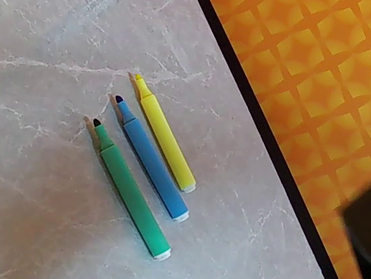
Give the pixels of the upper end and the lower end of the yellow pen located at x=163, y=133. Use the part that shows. x=135, y=75 and x=191, y=191
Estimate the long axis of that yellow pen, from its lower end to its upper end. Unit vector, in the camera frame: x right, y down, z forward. x=-0.44, y=-0.89, z=0.12
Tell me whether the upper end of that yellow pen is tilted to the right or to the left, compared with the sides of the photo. to the left
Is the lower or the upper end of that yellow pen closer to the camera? the lower end
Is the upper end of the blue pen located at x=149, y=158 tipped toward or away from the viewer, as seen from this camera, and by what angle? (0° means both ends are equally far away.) 0 degrees
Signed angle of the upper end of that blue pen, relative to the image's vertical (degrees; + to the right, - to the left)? -29
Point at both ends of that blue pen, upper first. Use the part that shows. x=116, y=96 and x=184, y=219
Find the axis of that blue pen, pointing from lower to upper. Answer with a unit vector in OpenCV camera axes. x=-0.49, y=-0.87, z=0.00
